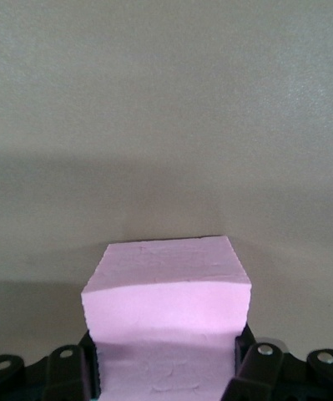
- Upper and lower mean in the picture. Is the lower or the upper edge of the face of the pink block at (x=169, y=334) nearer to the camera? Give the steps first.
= Normal (right, down, forward): [0.00, 0.14, -0.99]
Result: upper
